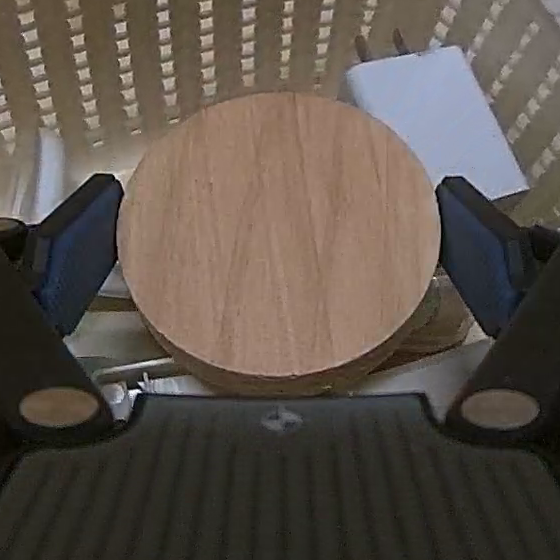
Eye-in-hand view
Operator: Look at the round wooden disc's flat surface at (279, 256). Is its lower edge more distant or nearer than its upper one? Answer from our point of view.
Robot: nearer
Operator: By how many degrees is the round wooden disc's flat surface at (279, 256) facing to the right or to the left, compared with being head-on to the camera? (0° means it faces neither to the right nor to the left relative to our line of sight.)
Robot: 6° to the left
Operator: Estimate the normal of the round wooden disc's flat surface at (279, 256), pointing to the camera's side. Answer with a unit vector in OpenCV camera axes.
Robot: [-0.09, -0.39, -0.92]
